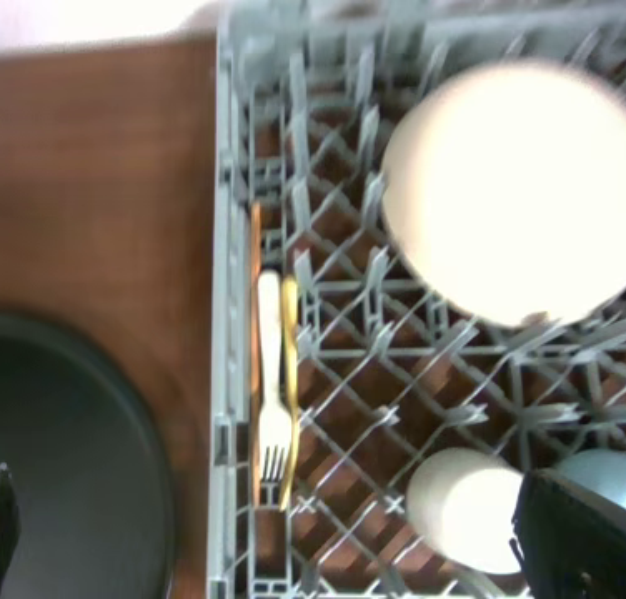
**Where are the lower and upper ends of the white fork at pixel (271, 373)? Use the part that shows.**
(277, 481) and (266, 270)

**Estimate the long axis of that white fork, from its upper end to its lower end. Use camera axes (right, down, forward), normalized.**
[0.08, 0.94, -0.33]

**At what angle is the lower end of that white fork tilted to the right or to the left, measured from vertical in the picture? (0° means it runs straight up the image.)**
3 degrees right

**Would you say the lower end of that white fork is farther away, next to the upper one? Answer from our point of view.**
no

